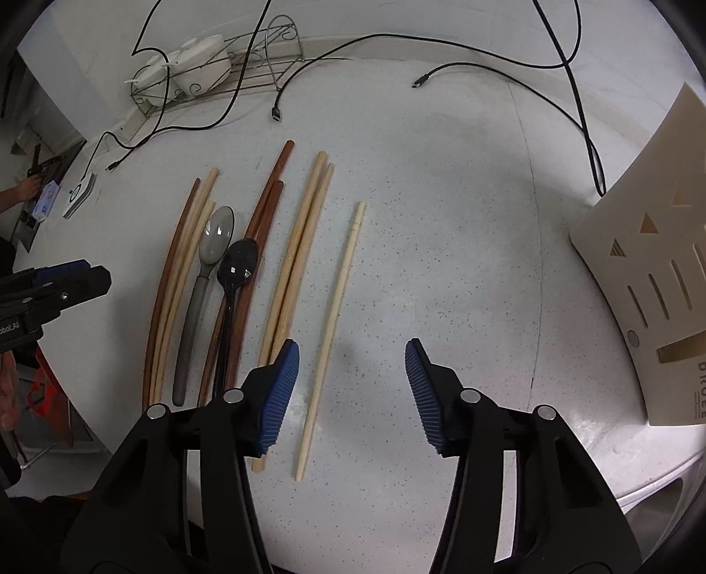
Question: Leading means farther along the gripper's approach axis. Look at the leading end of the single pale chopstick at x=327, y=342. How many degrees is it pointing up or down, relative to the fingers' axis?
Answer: 58 degrees up

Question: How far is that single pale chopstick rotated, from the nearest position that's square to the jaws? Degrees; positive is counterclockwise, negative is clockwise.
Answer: -14

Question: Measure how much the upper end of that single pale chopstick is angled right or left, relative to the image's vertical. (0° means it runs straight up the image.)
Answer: 13 degrees right

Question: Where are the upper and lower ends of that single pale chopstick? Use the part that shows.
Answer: x=360, y=201 and x=296, y=481

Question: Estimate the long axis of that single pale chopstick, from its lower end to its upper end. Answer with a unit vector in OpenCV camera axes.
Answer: [0.21, -0.94, 0.27]

